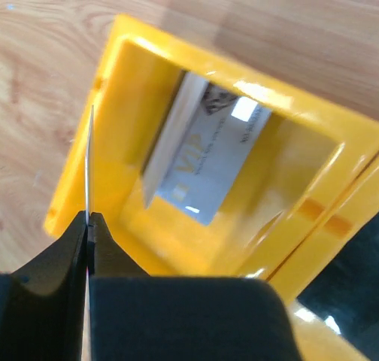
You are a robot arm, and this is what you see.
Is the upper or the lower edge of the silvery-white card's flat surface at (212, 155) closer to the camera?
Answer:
The upper edge
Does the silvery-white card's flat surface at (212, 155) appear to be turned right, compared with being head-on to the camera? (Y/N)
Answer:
N
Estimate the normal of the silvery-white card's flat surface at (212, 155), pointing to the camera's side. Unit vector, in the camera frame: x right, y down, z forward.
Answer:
[-0.41, 0.20, -0.89]
